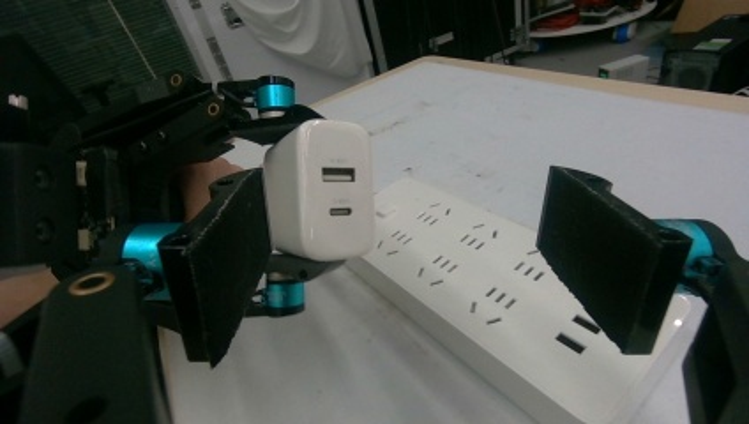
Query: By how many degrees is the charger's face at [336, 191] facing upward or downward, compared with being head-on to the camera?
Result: up by 4°
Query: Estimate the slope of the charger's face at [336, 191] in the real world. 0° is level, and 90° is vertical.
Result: 66°
